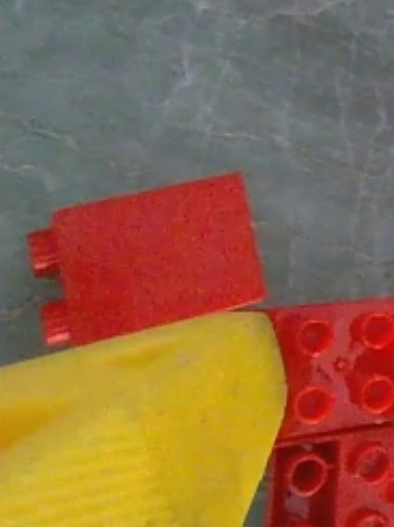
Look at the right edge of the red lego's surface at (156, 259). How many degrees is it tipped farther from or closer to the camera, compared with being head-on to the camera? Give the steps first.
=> Normal (right, down, forward): [0.11, -0.02, -0.99]
Result: 5° farther
